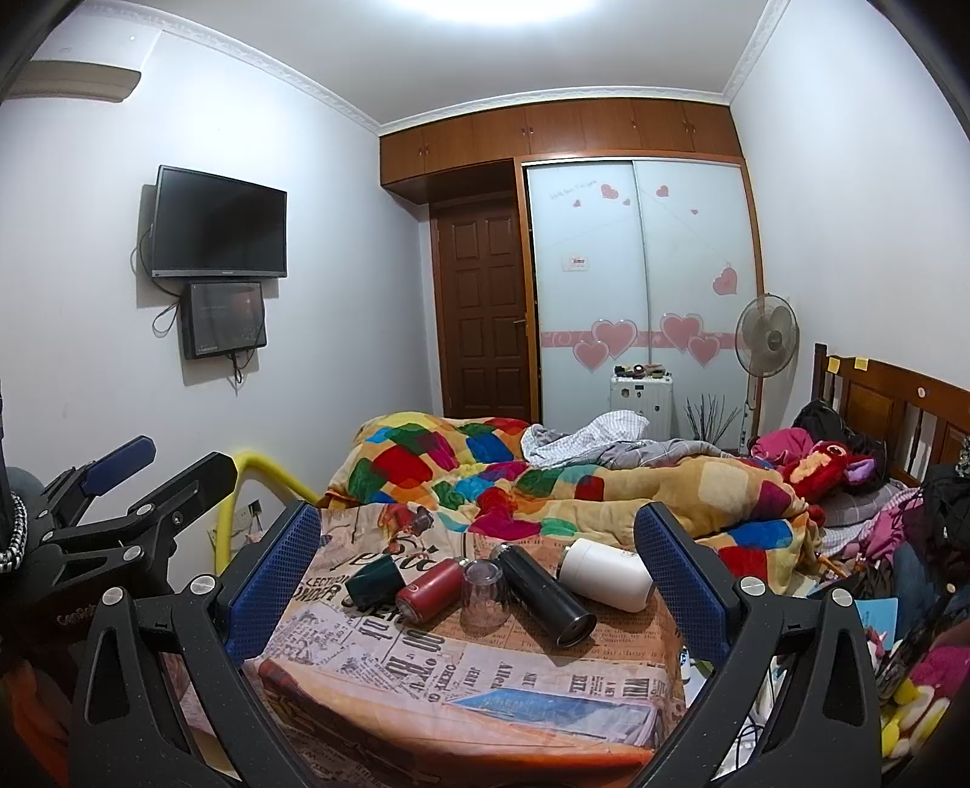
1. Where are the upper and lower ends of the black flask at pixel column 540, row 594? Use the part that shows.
column 499, row 545 and column 582, row 642
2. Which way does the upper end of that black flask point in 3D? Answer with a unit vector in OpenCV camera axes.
[-0.41, -0.23, 0.88]
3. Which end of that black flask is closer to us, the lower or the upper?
lower
